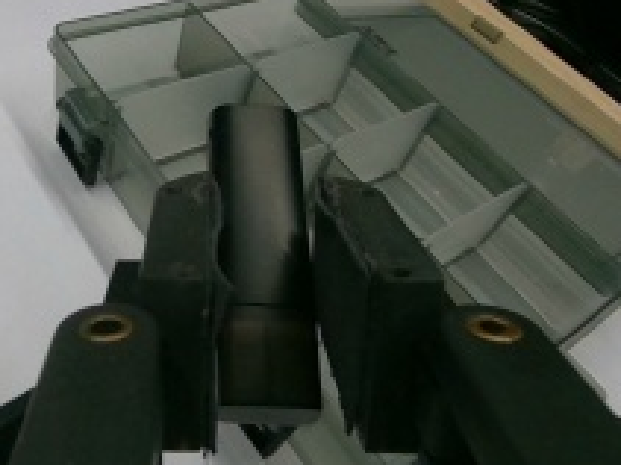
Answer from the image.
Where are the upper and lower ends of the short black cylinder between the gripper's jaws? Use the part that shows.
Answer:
255,104 and 278,425
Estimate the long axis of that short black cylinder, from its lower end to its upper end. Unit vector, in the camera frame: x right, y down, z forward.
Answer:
x=-0.10, y=-0.89, z=0.45
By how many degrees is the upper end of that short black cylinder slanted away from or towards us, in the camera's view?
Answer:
away by 26 deg
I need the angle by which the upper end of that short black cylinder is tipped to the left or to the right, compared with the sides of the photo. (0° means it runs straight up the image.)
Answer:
left by 4 deg
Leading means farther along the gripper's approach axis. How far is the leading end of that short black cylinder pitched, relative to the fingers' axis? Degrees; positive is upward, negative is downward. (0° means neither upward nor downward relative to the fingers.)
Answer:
41
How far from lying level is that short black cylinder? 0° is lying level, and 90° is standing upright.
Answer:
9 deg
